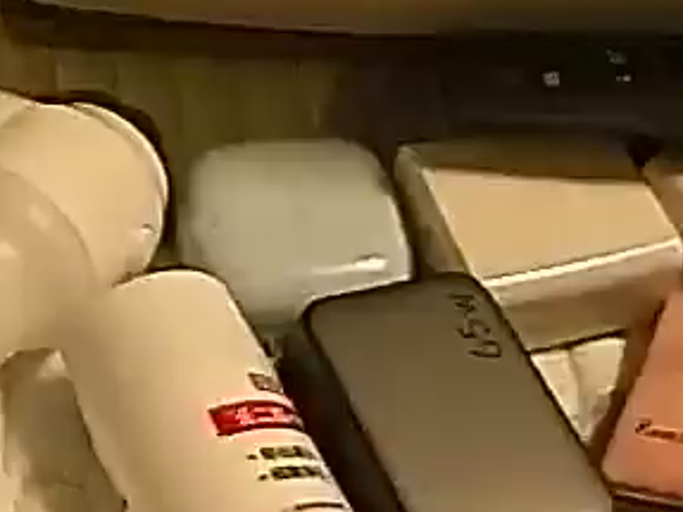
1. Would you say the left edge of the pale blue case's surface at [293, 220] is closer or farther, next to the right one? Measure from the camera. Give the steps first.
Normal (right, down, forward): [0.14, -0.51, -0.85]
Result: Closer.
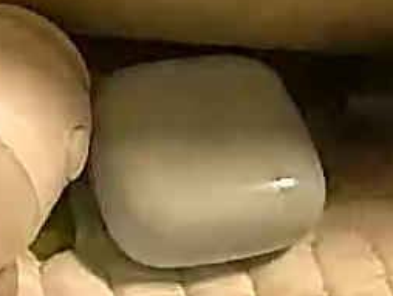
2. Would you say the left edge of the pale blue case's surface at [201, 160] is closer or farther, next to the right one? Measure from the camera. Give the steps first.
Normal (right, down, forward): [0.16, -0.51, -0.84]
Result: Closer.
